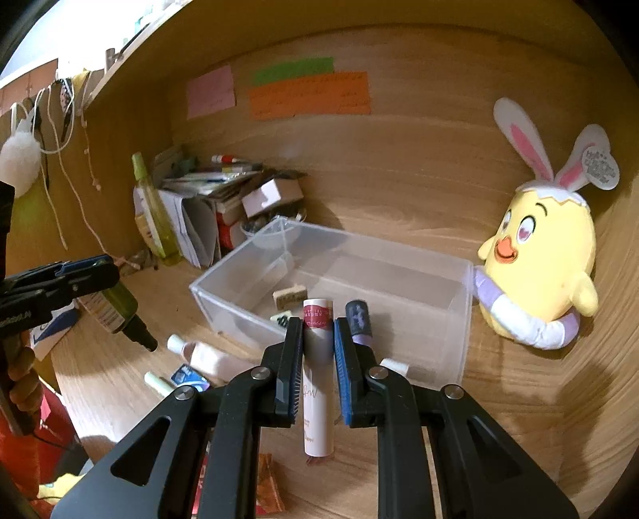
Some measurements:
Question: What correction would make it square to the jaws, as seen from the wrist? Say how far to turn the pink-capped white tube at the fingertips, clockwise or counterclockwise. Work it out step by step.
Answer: Ends: upper column 318, row 299; lower column 318, row 456
Axis, lower to upper (right, down, forward): x=-0.01, y=-0.97, z=0.23
Fingers: x=-0.02, y=-0.23, z=0.97
Result: 0°.

